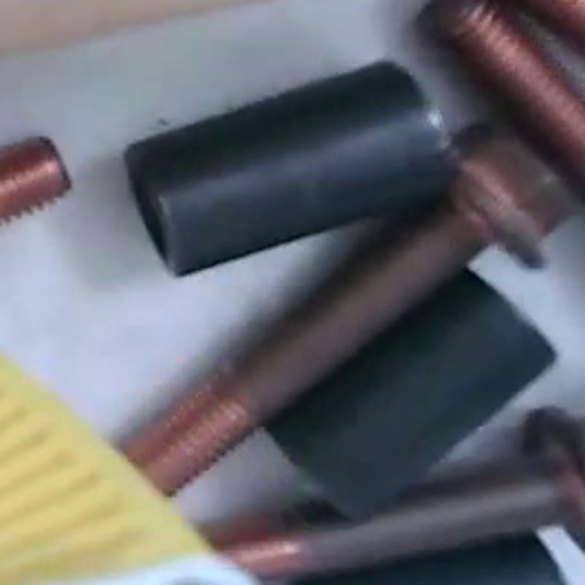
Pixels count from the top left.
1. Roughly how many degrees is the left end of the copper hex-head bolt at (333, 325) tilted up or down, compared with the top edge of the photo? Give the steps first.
Ends: left (139, 472); right (545, 164)
Result: down by 37 degrees
